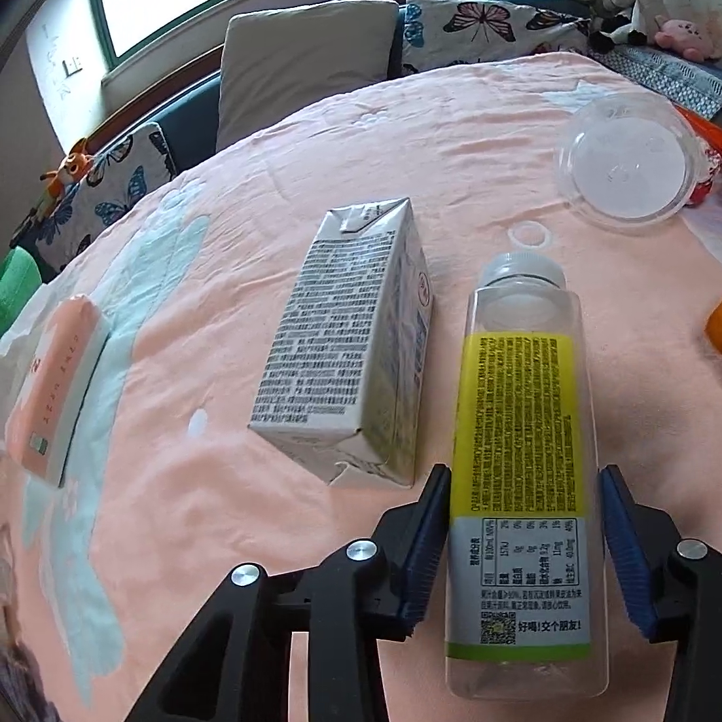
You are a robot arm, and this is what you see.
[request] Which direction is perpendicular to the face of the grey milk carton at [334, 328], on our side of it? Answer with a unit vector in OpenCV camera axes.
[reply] x=-0.31, y=-0.54, z=-0.78
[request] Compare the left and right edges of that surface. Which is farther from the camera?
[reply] Left.
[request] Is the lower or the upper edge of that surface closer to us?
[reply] Lower.
